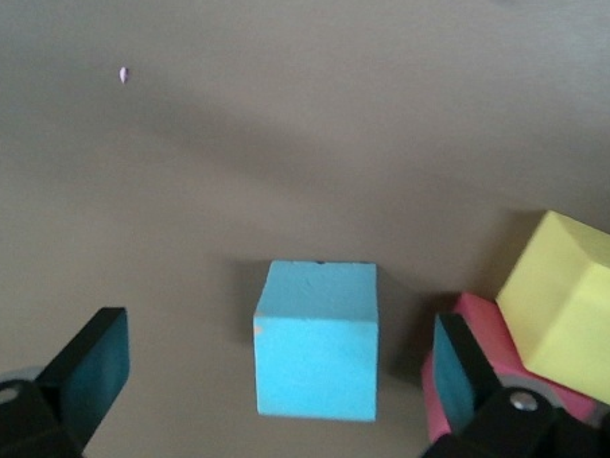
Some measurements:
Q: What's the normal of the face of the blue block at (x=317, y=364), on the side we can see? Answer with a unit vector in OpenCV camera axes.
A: (-0.10, 0.40, -0.91)
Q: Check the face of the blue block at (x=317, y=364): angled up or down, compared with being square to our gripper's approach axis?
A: down
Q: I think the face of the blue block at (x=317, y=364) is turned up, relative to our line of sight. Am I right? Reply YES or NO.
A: NO
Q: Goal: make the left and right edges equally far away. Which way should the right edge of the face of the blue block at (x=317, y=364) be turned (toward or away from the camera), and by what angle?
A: turn it away from the camera by 6 degrees
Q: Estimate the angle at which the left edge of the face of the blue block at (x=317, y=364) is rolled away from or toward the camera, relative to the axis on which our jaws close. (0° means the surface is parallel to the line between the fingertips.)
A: away by 5 degrees
